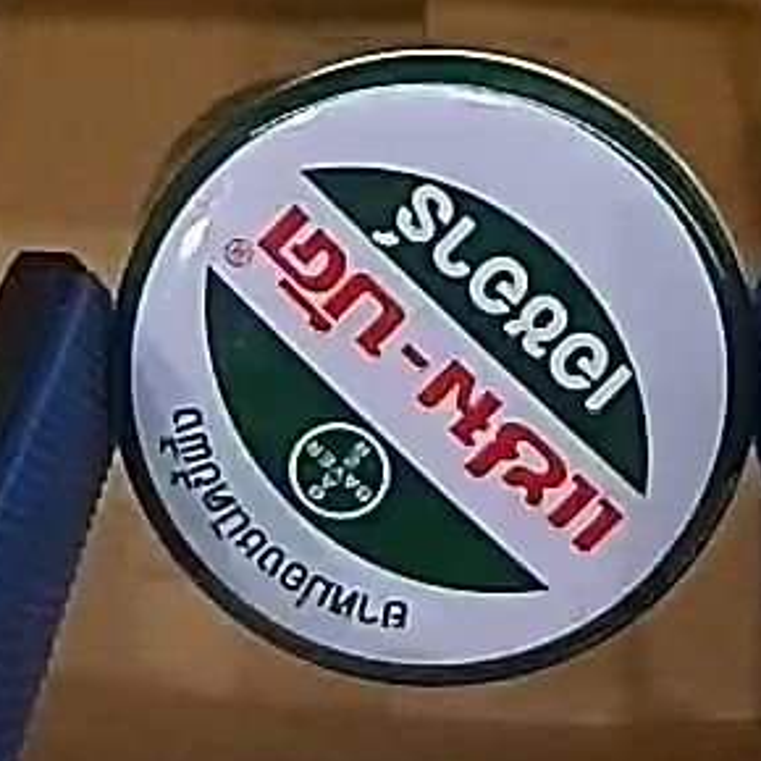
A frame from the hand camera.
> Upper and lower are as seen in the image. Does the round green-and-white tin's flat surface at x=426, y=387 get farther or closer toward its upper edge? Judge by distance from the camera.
Closer.
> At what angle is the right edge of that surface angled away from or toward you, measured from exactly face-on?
4° toward.
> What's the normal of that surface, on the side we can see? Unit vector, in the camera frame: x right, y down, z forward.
(-0.09, 0.18, -0.98)
